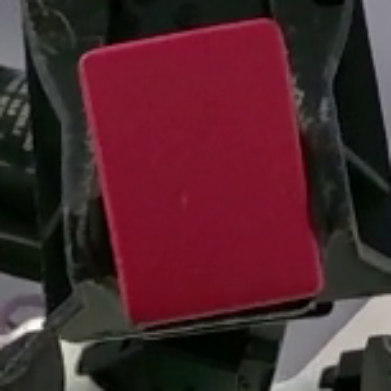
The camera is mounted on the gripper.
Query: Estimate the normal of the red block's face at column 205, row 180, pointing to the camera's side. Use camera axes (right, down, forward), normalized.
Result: [-0.05, 0.11, -0.99]
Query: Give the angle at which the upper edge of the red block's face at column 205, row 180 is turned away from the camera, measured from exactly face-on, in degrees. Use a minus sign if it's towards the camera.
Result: -5
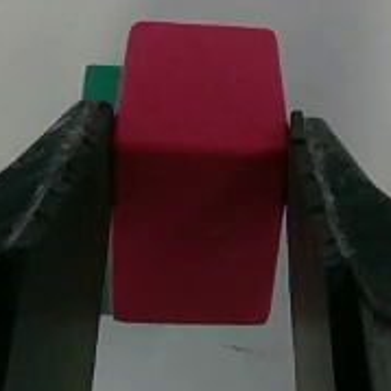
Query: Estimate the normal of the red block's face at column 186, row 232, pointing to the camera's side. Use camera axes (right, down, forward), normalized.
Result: [-0.01, 0.62, -0.78]
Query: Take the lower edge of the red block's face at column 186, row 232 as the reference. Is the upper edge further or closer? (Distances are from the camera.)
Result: Closer.
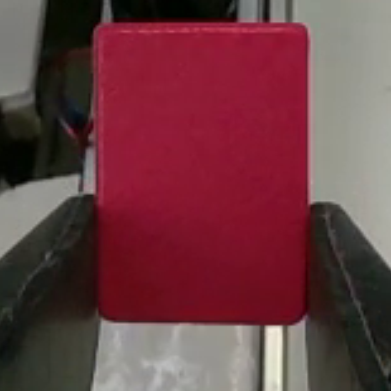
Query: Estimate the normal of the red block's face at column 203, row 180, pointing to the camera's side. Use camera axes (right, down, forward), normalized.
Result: [-0.06, 0.13, -0.99]
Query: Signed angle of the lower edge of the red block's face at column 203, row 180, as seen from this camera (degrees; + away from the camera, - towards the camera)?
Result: 7
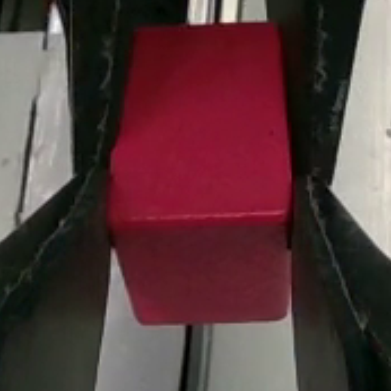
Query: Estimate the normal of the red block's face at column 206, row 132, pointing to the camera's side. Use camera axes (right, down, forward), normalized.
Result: [-0.07, -0.50, -0.86]
